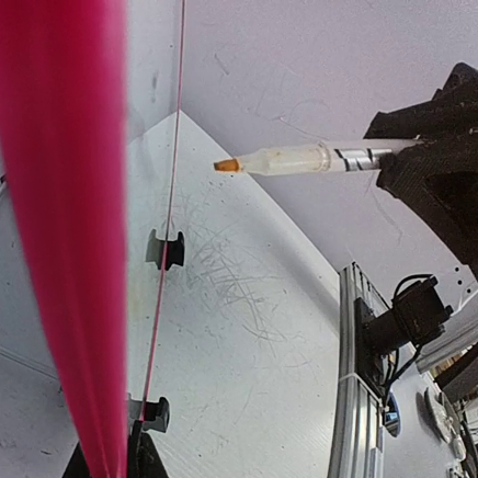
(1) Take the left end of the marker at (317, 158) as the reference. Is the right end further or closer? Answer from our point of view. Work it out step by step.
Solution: Ends: right (421, 149); left (214, 170)
Axis, left to right (right, down, forward): (0.96, -0.15, 0.22)
Result: Further.
